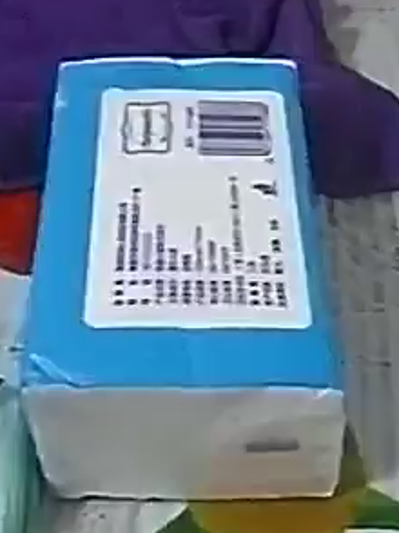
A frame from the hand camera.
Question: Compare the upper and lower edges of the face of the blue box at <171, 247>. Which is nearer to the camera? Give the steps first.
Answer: Normal (right, down, forward): [0.01, -0.71, -0.71]
Result: Lower

